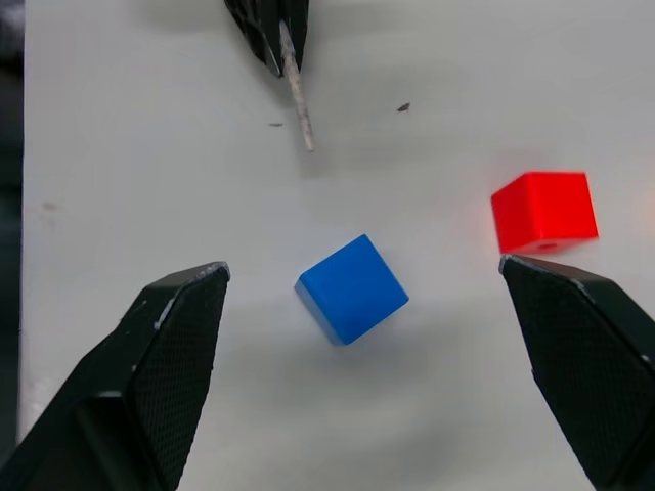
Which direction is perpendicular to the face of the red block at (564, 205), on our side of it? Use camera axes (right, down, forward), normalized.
[0.10, -0.28, -0.96]
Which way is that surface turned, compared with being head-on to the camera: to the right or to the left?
right
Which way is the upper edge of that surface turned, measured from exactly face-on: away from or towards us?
away
